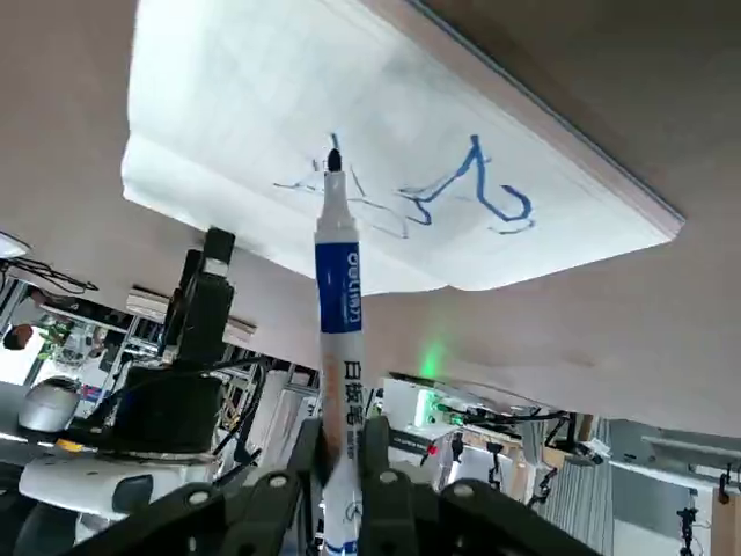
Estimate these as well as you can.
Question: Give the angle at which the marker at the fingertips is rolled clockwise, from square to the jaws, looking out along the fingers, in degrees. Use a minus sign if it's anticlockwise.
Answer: -1

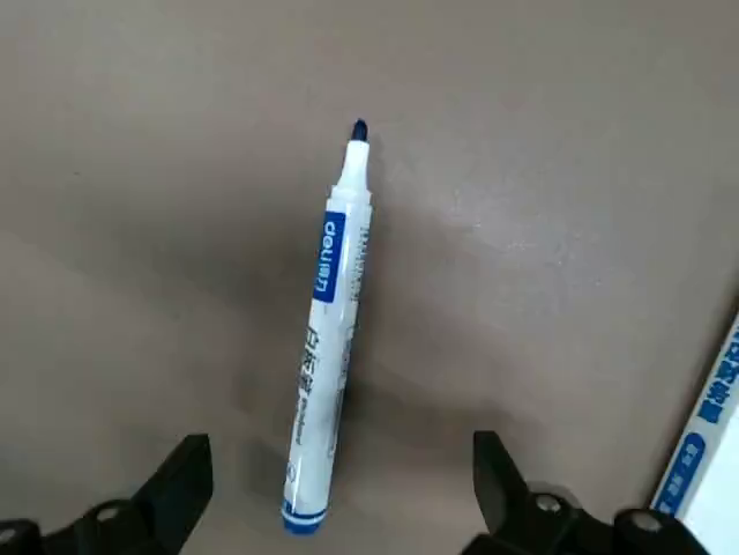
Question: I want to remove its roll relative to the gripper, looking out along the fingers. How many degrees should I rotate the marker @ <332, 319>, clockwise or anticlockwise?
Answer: Turn it 9 deg anticlockwise

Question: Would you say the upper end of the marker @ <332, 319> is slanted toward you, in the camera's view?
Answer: Yes

